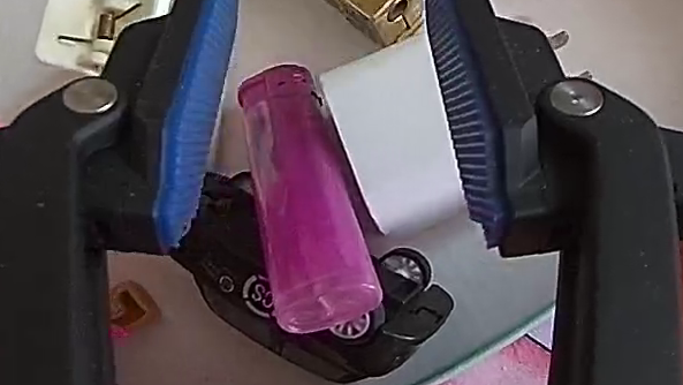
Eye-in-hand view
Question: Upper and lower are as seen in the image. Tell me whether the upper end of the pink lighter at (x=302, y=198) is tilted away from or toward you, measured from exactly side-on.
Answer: away from me

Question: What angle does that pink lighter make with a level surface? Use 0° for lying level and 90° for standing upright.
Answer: 26°

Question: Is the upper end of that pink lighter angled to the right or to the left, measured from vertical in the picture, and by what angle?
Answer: to the left by 14°

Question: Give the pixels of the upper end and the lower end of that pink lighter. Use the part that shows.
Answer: (x=271, y=67) and (x=335, y=327)

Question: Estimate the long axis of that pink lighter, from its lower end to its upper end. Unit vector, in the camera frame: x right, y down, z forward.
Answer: [-0.20, -0.68, 0.70]

